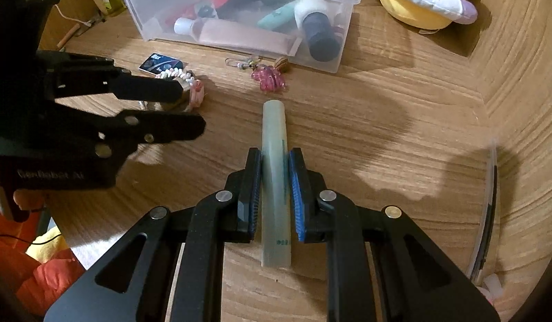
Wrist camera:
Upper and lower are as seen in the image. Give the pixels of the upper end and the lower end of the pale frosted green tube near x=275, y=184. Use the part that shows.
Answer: x=274, y=100 and x=276, y=267
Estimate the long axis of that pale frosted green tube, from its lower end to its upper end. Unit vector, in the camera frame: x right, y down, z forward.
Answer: x=-0.01, y=-0.92, z=0.38
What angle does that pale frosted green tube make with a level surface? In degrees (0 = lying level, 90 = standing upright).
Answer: 1 degree
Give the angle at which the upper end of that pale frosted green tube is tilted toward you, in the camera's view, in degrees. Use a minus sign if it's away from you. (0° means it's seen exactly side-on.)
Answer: -19
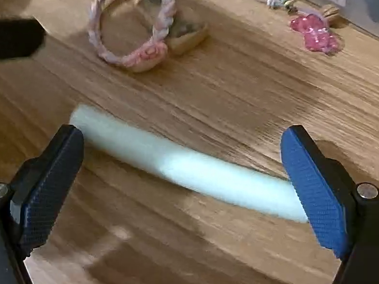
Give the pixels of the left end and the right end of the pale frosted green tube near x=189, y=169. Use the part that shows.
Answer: x=71, y=115 and x=312, y=209
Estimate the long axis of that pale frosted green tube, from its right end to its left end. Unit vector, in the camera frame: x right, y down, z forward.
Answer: x=-0.92, y=-0.36, z=0.13
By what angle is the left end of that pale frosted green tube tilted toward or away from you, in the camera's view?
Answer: Away by 7 degrees
